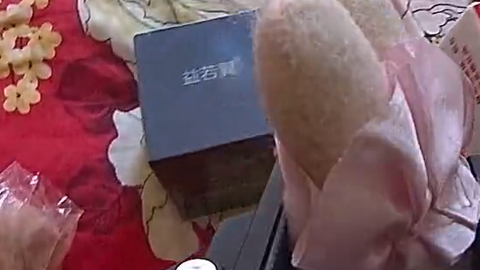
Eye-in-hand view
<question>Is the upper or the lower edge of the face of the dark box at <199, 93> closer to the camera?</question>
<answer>The lower edge</answer>
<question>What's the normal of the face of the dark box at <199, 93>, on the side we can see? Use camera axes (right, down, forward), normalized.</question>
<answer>x=-0.12, y=-0.47, z=-0.88</answer>
